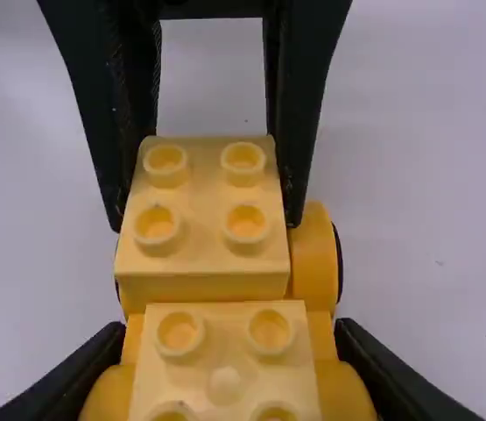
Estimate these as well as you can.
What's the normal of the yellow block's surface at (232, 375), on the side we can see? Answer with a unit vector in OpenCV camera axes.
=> x=-0.01, y=-0.65, z=-0.76
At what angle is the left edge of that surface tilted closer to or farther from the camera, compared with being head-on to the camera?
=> 2 degrees farther
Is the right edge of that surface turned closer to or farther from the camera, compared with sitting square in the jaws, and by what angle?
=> 1 degree closer
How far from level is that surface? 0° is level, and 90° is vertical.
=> 2 degrees
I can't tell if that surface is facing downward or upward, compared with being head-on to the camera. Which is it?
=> up
